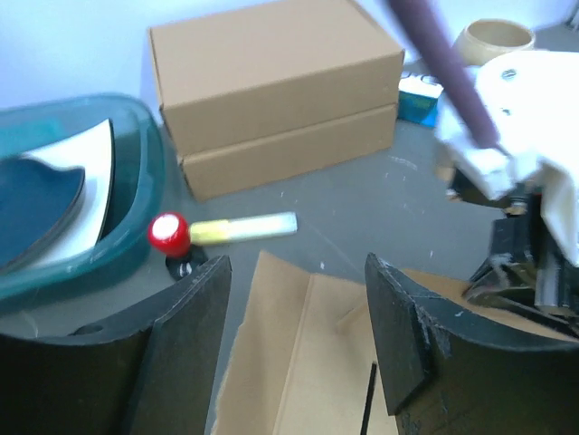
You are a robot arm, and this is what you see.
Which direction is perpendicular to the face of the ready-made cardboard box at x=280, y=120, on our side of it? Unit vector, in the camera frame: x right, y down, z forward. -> (0.29, 0.66, -0.70)
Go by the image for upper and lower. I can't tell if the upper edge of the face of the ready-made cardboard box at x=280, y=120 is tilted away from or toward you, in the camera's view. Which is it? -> toward
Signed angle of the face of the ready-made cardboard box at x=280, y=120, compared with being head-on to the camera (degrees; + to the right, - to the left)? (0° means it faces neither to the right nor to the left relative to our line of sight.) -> 18
